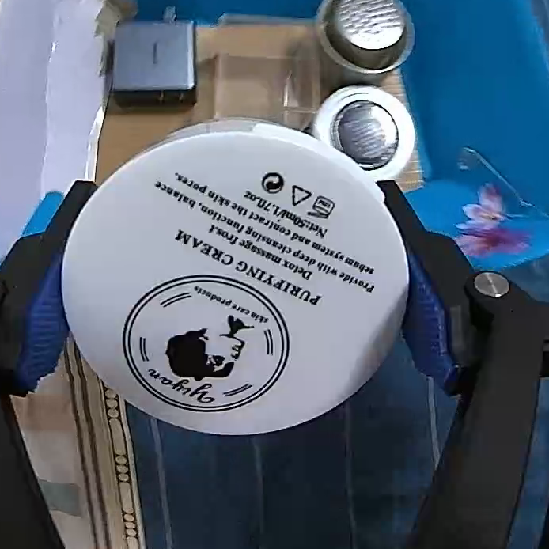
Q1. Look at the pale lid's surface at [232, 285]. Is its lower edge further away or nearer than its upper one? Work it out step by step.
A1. Normal (right, down, forward): x=0.08, y=0.32, z=-0.95
Result: further away

